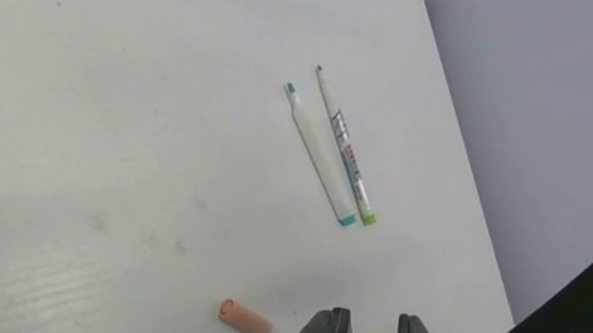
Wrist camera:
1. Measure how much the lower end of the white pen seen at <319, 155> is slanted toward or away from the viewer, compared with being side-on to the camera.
away from the viewer by 7 degrees
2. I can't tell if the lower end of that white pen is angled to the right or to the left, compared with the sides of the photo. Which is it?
to the right
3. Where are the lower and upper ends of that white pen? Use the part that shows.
<351, 223> and <285, 84>
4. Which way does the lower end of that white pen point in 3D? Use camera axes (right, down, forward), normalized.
(0.43, 0.89, 0.12)
